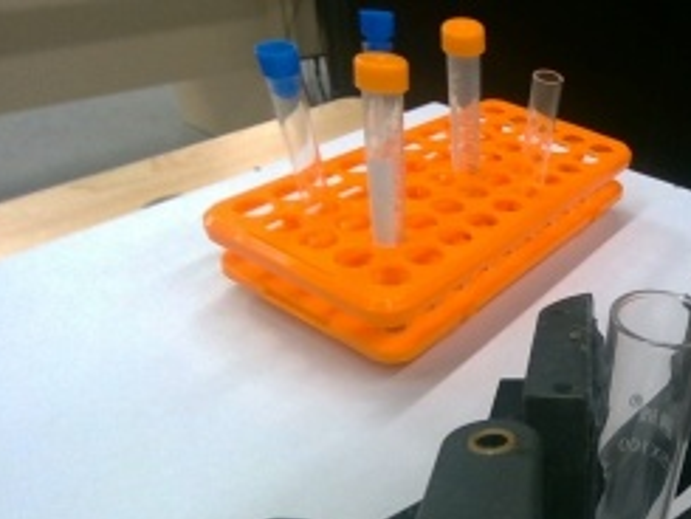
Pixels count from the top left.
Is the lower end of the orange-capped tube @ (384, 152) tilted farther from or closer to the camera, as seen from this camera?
Farther from the camera
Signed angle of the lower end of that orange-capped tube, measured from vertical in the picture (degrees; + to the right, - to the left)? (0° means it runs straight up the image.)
3
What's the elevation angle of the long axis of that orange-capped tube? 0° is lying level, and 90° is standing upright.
87 degrees
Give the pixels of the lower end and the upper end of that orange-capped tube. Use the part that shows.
(388, 244) and (380, 53)
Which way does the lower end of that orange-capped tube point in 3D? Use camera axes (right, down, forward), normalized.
[0.06, 0.86, 0.50]
